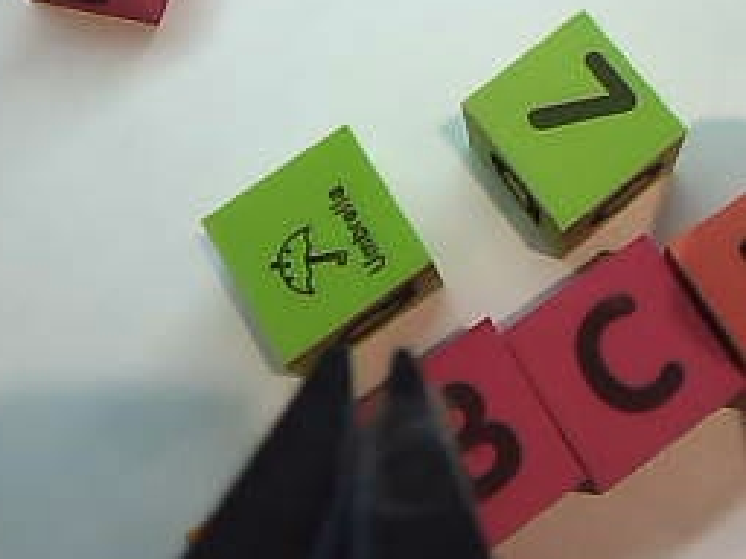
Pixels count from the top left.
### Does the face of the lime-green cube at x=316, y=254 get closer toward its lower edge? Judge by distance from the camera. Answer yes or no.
yes

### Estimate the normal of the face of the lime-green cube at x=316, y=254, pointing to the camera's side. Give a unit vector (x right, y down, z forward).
[-0.13, -0.13, -0.98]

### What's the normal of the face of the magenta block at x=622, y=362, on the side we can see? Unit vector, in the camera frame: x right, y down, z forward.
[-0.12, -0.14, -0.98]

